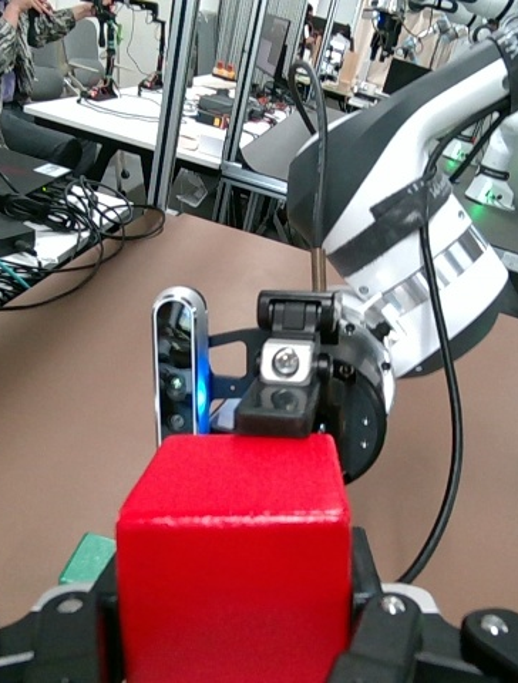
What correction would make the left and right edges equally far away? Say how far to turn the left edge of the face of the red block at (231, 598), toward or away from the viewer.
Turn it 4° toward the viewer.
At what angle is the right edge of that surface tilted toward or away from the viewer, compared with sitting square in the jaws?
1° away.
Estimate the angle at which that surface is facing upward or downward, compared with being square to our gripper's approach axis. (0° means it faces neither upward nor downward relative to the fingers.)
3° down.
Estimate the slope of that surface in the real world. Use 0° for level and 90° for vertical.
68°.
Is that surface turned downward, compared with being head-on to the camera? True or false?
True.
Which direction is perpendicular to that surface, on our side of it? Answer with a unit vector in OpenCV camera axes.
[-0.02, 0.12, -0.99]
